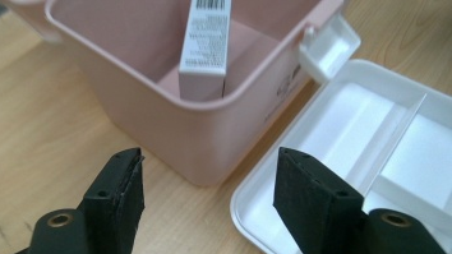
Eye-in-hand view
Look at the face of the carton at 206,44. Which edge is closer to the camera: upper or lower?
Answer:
Lower.
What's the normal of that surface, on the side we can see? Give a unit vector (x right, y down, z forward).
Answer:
(0.07, -0.53, -0.84)
